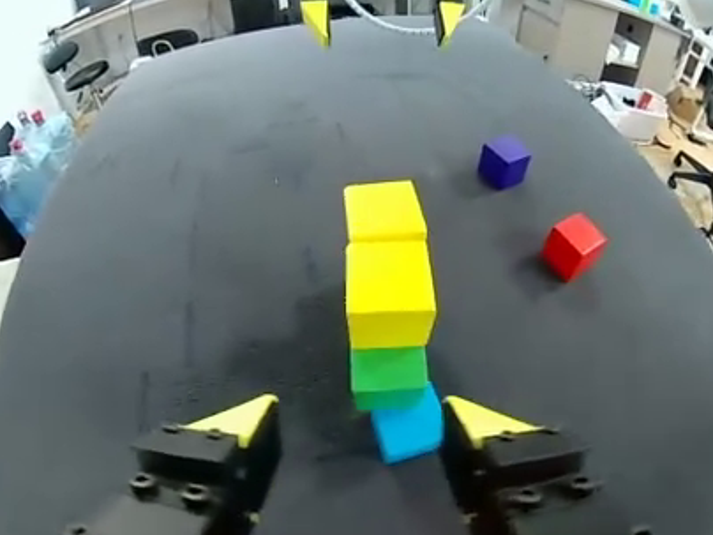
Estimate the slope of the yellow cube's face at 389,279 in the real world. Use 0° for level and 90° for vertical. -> 1 degree
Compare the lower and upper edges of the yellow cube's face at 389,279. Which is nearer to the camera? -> lower
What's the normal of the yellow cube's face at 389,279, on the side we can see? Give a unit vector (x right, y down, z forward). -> [-0.05, -0.58, -0.81]
